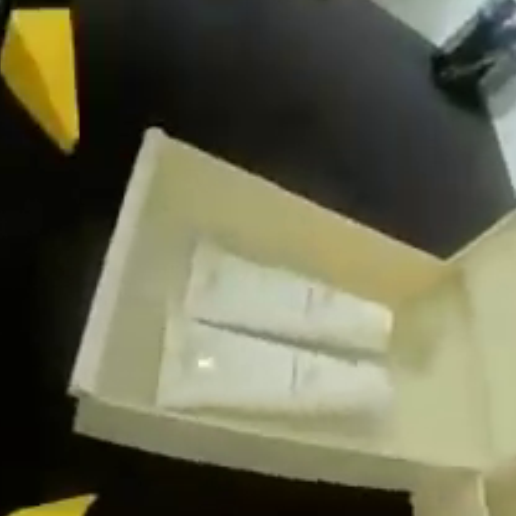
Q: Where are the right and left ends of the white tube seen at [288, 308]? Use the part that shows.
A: [389, 334] and [187, 280]
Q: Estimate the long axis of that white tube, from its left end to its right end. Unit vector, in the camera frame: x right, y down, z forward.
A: x=0.96, y=0.27, z=0.07
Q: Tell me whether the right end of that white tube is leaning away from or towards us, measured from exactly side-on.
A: away
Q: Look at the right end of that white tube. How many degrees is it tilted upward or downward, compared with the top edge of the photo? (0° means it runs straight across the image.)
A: down by 15 degrees
